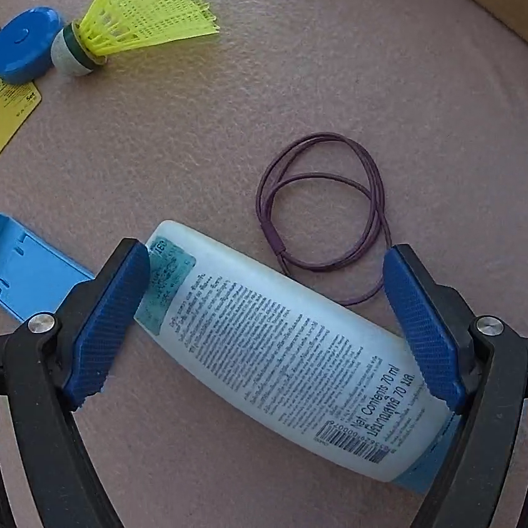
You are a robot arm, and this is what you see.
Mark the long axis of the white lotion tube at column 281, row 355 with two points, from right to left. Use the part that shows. column 435, row 442 and column 139, row 246
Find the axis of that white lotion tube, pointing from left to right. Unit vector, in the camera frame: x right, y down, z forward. x=0.79, y=0.52, z=-0.32
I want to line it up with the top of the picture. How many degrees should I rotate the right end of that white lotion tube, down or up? Turn it up by 33 degrees.
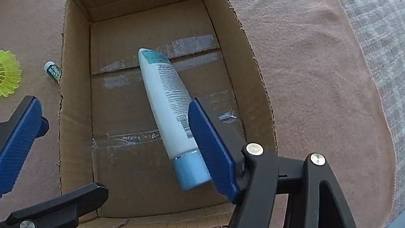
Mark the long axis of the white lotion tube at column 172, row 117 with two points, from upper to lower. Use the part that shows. column 150, row 45 and column 192, row 188
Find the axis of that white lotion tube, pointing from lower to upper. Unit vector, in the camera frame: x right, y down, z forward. x=-0.34, y=-0.89, z=0.32
